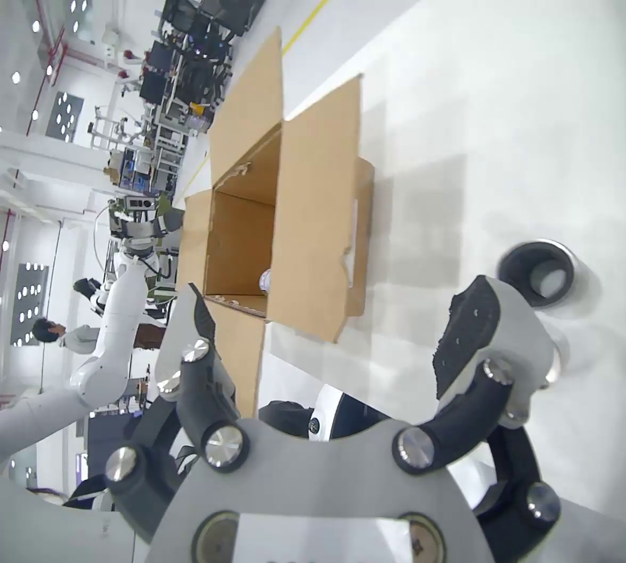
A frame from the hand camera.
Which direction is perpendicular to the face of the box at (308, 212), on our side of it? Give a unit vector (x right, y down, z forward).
(-0.79, -0.03, -0.61)
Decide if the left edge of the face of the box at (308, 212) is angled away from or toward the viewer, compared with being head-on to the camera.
Away
